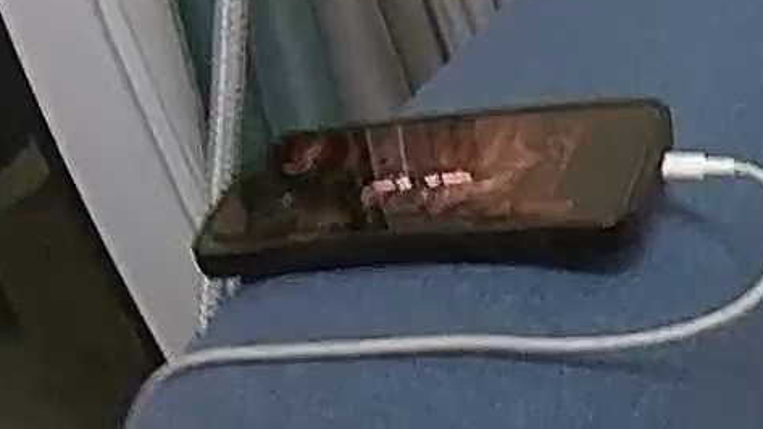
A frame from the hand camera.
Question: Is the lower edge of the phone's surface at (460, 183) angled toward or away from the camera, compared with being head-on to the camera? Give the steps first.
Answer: Normal (right, down, forward): x=-0.30, y=-0.81, z=-0.51
Result: toward

